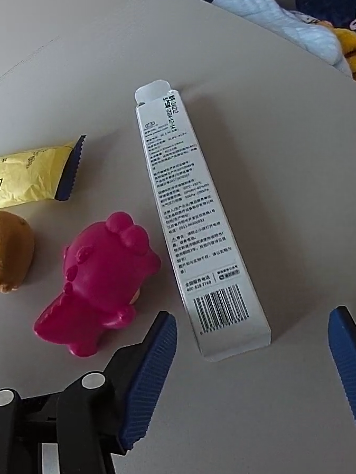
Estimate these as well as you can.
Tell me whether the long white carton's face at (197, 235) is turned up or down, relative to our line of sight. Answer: Up.
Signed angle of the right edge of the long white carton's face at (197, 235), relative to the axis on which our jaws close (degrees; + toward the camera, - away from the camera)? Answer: 4
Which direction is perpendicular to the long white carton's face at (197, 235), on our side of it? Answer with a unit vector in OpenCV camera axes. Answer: [-0.26, -0.41, -0.87]
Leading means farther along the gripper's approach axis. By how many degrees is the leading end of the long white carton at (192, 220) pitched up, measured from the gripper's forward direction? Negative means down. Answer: 49
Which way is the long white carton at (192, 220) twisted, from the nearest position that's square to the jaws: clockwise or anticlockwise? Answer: Anticlockwise.
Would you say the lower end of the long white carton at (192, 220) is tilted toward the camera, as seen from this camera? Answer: Yes.
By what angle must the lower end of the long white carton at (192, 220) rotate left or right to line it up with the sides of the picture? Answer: Turn it 17° left.
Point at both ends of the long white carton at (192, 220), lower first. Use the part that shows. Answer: (238, 356) and (152, 82)
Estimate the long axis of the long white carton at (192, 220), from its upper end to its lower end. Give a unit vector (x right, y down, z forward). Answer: [0.24, 0.85, -0.47]
